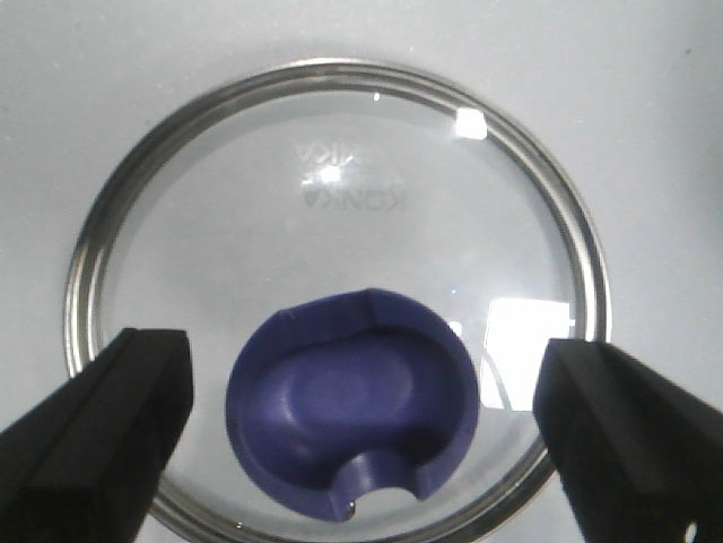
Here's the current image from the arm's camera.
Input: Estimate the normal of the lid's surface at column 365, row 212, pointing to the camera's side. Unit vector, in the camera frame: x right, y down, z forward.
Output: [0.06, 0.22, -0.97]
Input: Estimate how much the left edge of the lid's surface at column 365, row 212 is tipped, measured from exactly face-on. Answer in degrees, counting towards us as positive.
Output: 4
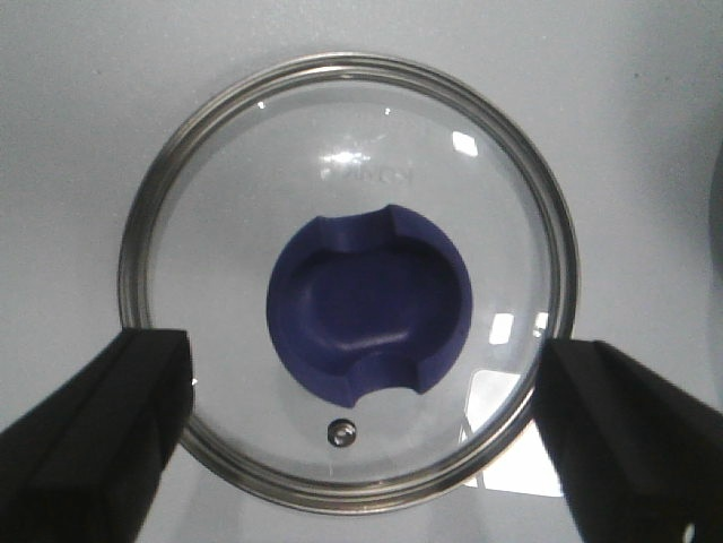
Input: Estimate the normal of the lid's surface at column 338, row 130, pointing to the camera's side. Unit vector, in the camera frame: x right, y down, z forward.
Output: [0.09, 0.07, -0.99]
